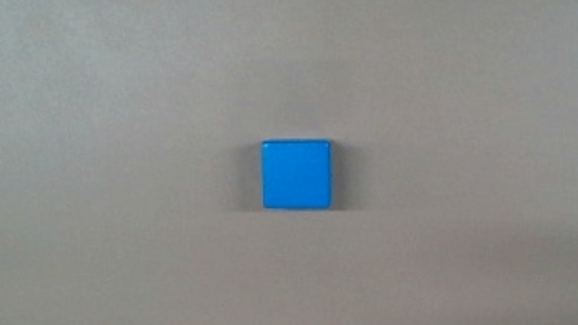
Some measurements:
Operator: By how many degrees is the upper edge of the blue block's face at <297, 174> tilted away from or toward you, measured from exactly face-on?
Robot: toward by 4°
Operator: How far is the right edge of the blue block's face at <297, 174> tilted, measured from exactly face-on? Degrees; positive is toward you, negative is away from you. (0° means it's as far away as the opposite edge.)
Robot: 3
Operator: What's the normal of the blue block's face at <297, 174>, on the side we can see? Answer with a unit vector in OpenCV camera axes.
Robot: (-0.07, 0.06, -1.00)
